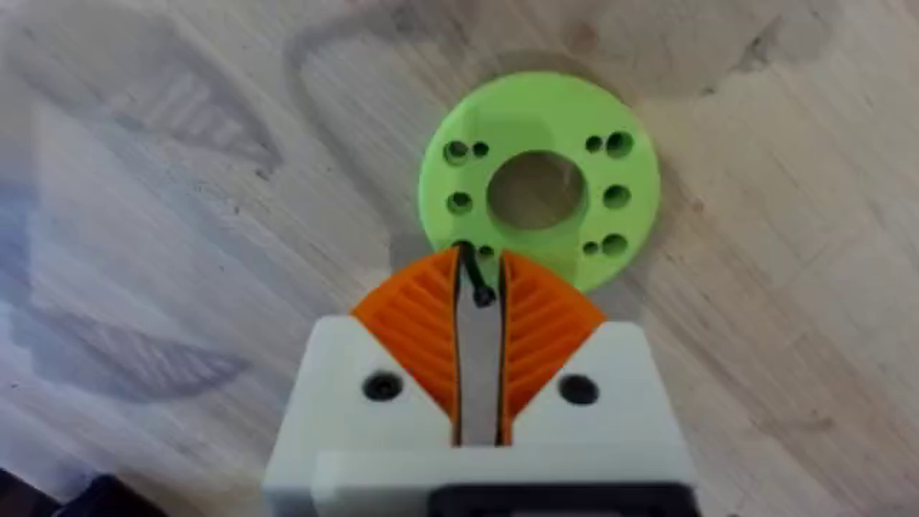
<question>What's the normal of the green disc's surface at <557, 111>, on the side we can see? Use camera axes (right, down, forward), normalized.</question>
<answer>[-0.05, 0.39, -0.92]</answer>
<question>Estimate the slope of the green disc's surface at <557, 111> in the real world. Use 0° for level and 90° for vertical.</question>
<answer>0 degrees</answer>
